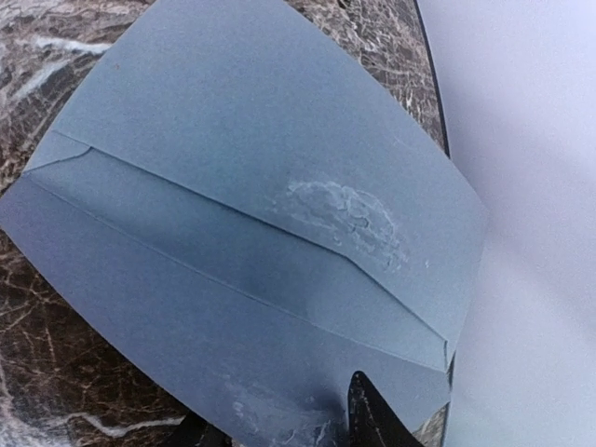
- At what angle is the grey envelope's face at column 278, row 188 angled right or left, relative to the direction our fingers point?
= 35° right
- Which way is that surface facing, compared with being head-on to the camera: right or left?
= Right
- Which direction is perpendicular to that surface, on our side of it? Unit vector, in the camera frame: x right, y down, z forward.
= x=0.54, y=-0.05, z=-0.84
